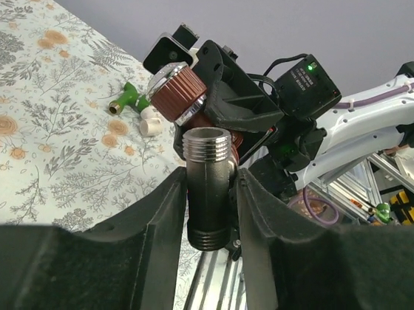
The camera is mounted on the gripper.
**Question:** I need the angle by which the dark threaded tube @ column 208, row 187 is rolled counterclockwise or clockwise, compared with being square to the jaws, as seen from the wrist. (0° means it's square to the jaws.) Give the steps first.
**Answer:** Ends: upper column 208, row 127; lower column 208, row 250
Axis, lower to upper (right, down, forward): x=0.00, y=-0.98, z=-0.22
Fingers: x=0.02, y=-0.81, z=0.59
Result: 0°

